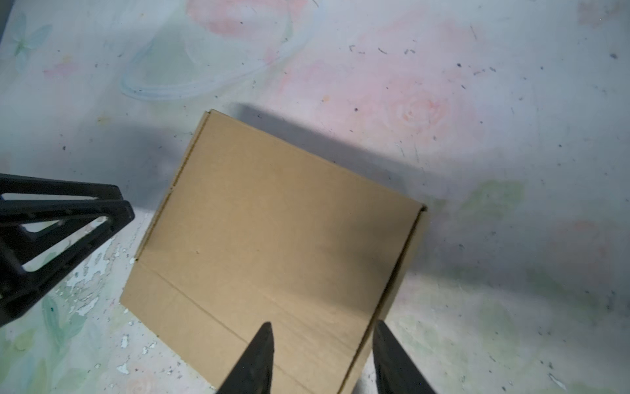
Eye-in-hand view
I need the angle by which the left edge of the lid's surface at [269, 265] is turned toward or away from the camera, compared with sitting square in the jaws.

Away by 13°.

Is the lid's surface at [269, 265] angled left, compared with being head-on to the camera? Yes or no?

Yes.

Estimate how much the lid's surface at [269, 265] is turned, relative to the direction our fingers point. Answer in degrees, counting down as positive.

-35

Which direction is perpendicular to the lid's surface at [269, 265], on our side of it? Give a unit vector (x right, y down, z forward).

[-0.24, -0.18, -0.95]

